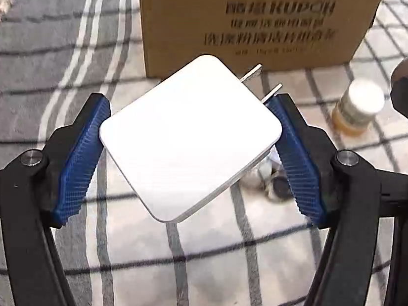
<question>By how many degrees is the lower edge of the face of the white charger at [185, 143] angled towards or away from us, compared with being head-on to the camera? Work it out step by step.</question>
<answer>Normal (right, down, forward): (-0.02, -0.23, -0.97)
Result: Towards by 15°.</answer>
